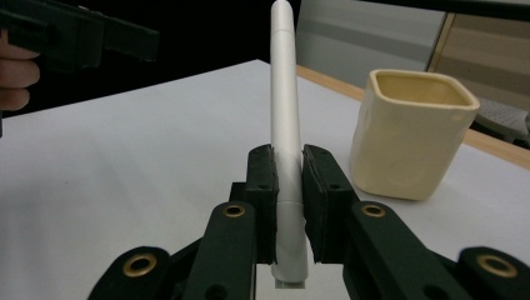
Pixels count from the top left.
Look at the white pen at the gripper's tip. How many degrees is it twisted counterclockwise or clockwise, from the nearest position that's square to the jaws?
1° counterclockwise

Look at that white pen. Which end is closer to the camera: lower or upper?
The lower end

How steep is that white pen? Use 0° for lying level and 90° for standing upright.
29°

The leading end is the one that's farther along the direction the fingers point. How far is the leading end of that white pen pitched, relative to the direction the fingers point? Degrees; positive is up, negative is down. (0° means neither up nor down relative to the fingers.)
47

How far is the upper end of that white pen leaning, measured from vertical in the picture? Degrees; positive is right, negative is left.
-3

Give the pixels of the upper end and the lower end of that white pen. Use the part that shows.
<279, 0> and <294, 286>

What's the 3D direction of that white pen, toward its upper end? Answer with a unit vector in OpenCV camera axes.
(-0.01, -0.90, 0.43)

